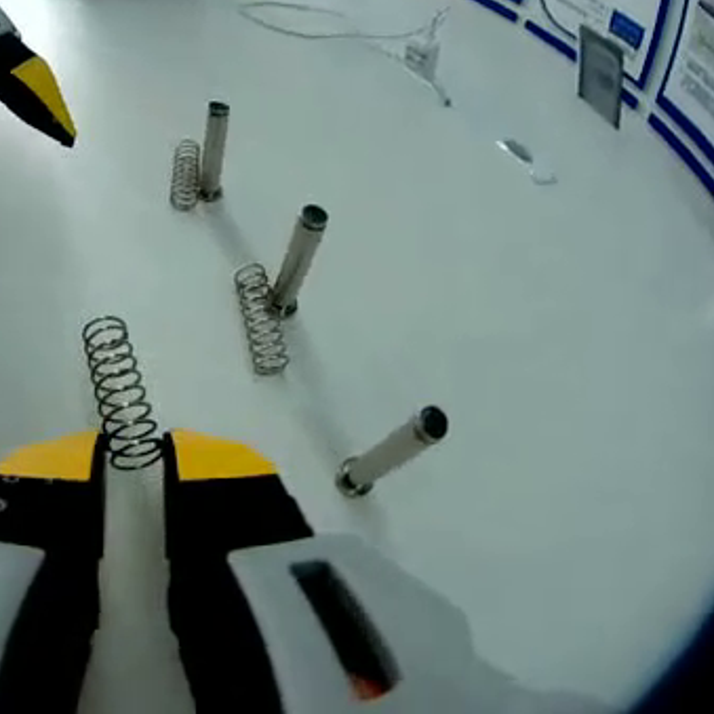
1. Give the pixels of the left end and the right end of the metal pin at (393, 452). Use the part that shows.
(338, 487) and (444, 414)
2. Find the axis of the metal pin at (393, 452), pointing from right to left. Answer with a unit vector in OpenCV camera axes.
x=-0.39, y=0.50, z=0.77
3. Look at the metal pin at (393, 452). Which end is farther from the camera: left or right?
the left end
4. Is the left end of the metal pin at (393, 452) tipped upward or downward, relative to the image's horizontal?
downward
